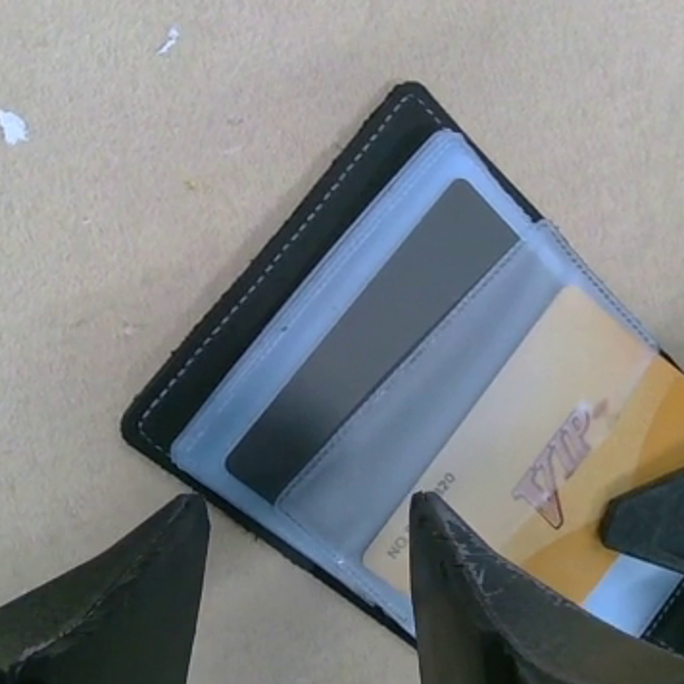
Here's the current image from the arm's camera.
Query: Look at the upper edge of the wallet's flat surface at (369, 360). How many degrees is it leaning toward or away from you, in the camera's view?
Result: Toward by 8°.
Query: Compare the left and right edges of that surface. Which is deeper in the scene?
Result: Right.
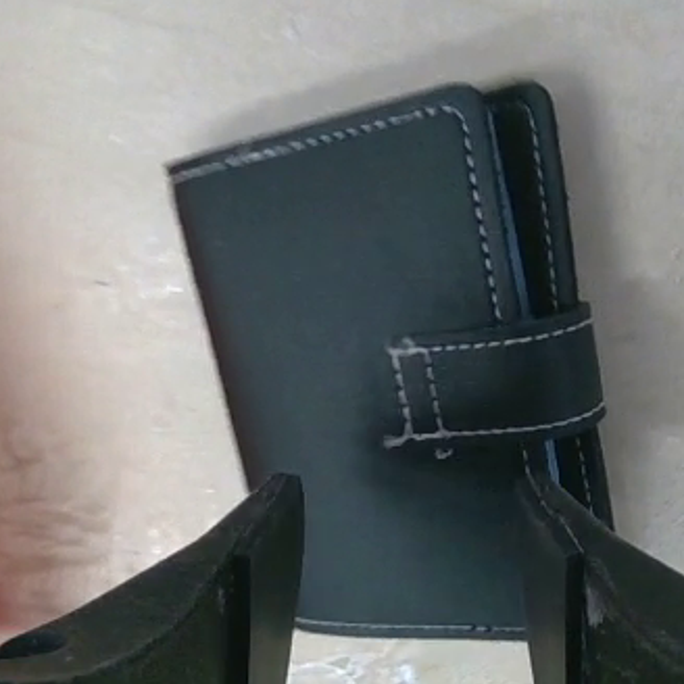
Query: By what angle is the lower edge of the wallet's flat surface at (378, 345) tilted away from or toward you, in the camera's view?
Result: Away by 14°.
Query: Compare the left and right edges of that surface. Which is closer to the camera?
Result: Right.
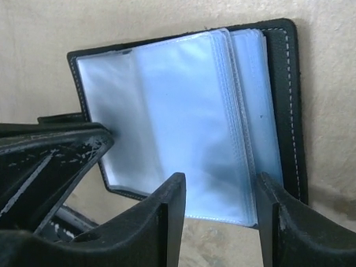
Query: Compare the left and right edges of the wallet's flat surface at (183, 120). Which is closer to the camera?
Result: Right.
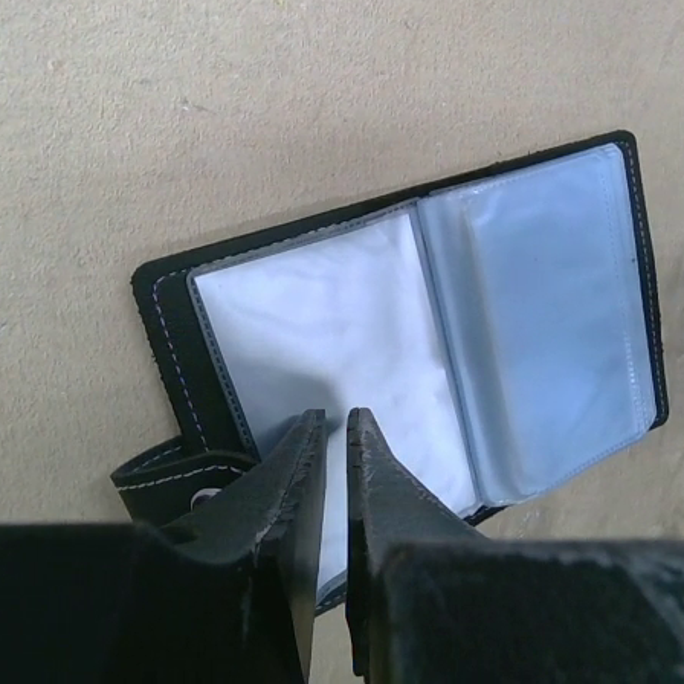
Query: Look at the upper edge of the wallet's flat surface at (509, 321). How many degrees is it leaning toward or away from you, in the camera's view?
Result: Toward by 10°.
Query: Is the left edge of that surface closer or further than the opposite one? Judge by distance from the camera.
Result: Closer.
